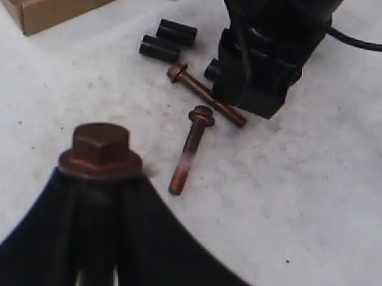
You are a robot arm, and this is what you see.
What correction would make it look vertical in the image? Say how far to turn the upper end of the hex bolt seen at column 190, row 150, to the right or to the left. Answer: Turn it to the left by 21°
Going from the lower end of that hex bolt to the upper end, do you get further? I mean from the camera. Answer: Yes
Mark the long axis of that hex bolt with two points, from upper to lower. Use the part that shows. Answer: column 206, row 106 and column 173, row 194
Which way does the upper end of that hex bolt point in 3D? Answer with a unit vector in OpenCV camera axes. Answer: [0.33, -0.84, 0.43]
